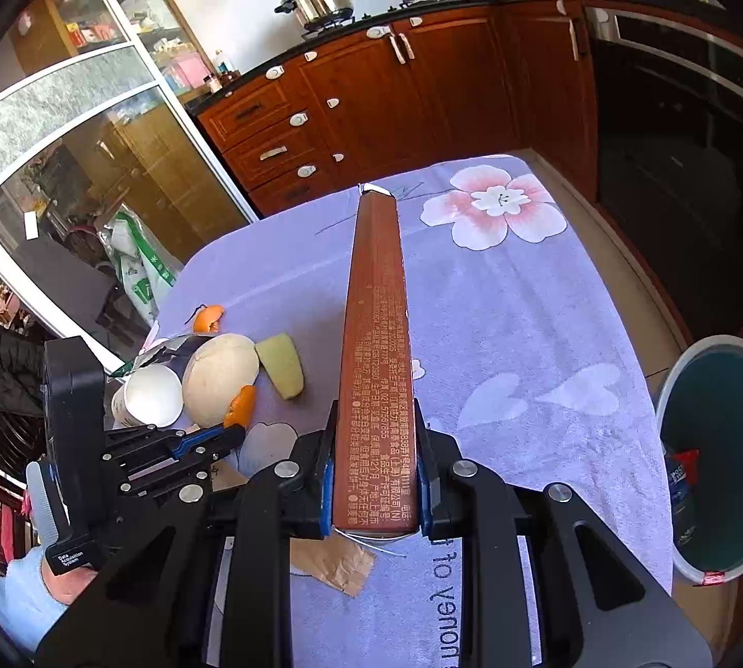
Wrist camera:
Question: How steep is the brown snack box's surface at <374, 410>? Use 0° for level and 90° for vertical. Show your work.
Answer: Normal (right, down, forward): [0.00, -0.62, -0.79]
Up: [-0.35, -0.56, -0.75]
Result: 21°

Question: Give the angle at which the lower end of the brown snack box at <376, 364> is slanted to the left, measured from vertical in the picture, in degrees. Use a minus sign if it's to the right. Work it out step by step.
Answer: Ends: lower <374, 537>; upper <378, 190>
Result: 1

